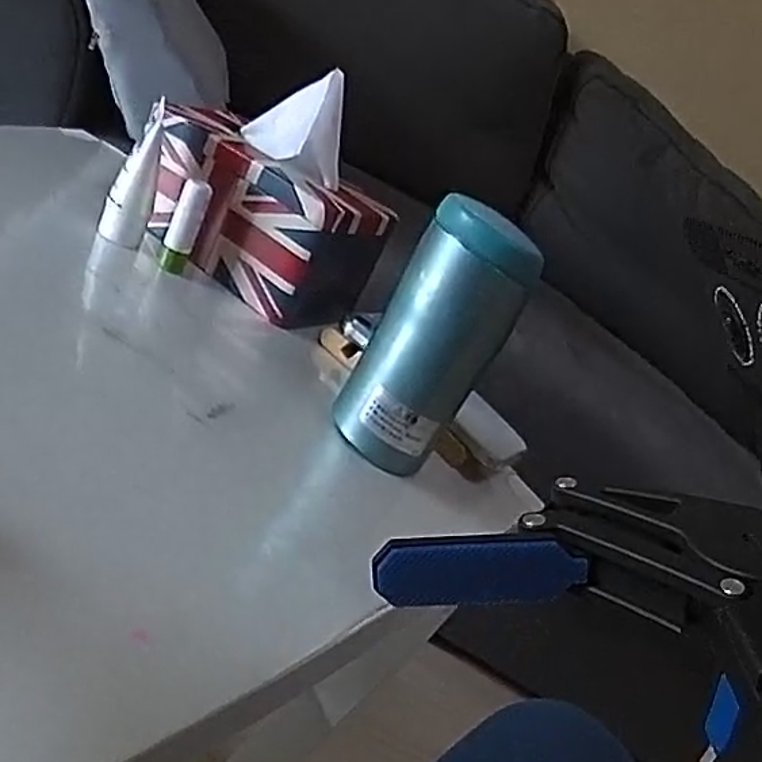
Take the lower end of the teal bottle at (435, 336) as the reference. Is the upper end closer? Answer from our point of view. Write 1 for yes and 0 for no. 1
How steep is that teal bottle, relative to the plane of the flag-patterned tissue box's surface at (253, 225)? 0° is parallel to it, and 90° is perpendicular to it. 1 degree
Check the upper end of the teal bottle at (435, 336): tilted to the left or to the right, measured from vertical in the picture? right
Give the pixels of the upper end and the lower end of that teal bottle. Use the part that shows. (500, 214) and (364, 457)
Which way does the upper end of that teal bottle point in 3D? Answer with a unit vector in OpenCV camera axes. x=0.50, y=-0.79, z=-0.36
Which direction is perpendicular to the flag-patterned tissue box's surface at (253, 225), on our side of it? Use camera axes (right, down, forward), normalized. x=-0.43, y=0.14, z=-0.89
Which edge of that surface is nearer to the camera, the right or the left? right
